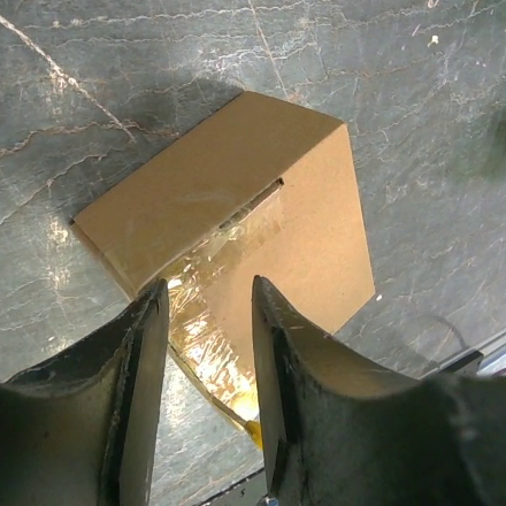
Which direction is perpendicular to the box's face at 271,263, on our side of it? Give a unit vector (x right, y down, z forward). [0.63, 0.38, -0.68]
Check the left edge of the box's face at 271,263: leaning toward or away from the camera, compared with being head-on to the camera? toward the camera
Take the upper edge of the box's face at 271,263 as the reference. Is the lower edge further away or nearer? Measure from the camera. further away
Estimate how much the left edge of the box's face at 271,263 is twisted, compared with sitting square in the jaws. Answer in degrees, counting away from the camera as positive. -34
